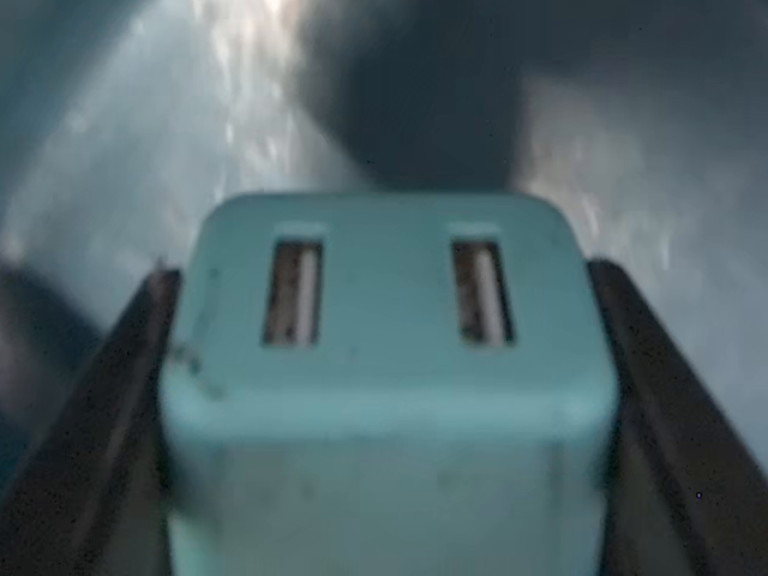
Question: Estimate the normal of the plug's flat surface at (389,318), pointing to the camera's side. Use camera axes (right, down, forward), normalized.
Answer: (0.04, -0.62, -0.78)

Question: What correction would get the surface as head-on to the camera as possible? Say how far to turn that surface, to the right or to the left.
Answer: Turn it to the left by 3°

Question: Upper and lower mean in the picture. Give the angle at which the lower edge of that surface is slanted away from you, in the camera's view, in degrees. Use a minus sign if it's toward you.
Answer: -37

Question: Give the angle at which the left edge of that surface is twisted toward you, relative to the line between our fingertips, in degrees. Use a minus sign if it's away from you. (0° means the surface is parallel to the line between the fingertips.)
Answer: 1

